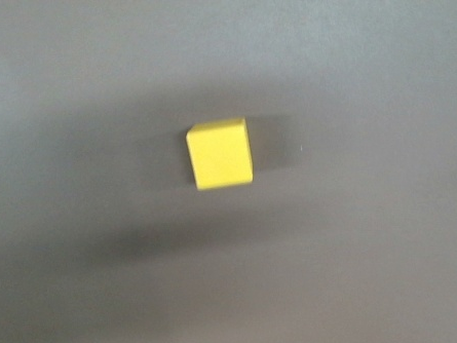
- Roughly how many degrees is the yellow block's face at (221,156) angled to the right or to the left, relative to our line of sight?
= 4° left.
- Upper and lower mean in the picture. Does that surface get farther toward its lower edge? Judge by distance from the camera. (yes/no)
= Yes.
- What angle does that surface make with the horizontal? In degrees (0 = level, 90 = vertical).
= 3°.
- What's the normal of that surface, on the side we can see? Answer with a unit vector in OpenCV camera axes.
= (-0.05, 0.21, -0.98)
